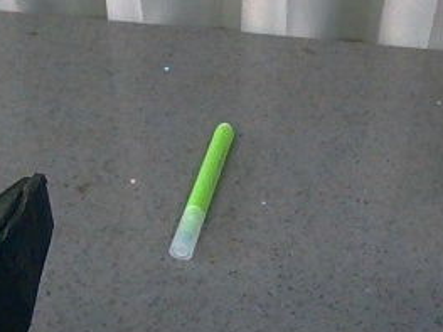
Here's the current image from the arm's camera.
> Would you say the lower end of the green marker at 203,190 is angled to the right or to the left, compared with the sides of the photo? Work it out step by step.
Ends: lower 177,259; upper 227,124
Result: To the left.
